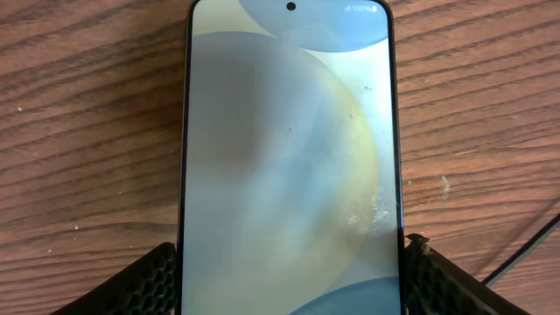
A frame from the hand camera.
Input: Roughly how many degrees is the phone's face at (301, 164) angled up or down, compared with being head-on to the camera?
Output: 4° up
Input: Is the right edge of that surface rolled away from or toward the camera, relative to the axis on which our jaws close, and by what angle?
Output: 2° away
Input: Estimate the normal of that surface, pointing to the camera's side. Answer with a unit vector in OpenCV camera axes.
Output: [0.03, -0.09, -1.00]
